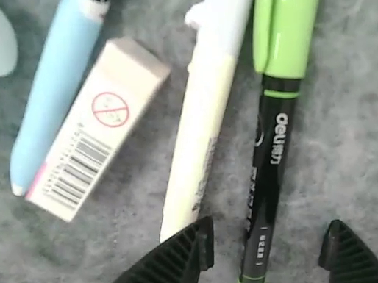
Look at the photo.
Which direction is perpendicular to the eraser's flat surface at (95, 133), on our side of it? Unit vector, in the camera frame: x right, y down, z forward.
(-0.18, 0.35, -0.92)
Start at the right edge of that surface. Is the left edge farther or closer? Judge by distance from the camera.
Farther.
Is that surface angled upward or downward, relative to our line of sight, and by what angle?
Downward by 21 degrees.
